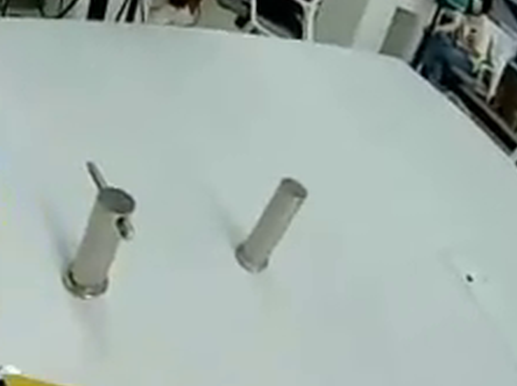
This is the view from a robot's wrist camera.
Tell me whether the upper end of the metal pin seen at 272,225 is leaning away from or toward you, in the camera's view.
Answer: Toward.
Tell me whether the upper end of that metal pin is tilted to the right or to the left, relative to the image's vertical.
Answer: Right.
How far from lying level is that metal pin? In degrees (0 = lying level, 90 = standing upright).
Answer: 89°.
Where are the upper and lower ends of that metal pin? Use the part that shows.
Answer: 297,181 and 245,268
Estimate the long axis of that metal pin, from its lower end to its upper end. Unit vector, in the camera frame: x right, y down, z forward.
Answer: (0.43, -0.75, -0.50)
